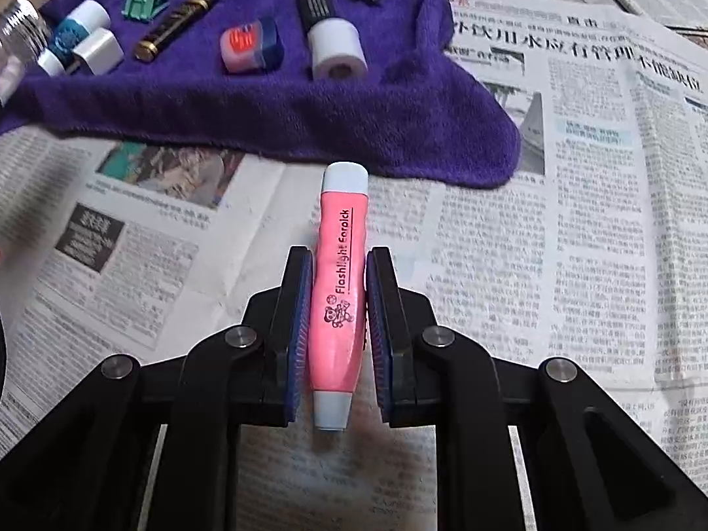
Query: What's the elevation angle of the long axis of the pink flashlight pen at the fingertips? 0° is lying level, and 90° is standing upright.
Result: 2°.
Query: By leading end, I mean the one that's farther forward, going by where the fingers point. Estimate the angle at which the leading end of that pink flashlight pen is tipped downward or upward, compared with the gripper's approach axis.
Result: 40° up.
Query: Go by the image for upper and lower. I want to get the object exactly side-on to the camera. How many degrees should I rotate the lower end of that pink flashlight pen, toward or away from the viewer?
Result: Turn it 17° away from the viewer.
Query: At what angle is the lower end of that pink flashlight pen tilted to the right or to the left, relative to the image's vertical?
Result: 4° left.
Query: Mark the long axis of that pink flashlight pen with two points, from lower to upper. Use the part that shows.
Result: (329, 430) and (347, 162)
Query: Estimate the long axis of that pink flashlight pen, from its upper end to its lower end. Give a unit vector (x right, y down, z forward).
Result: x=-0.04, y=0.94, z=-0.34
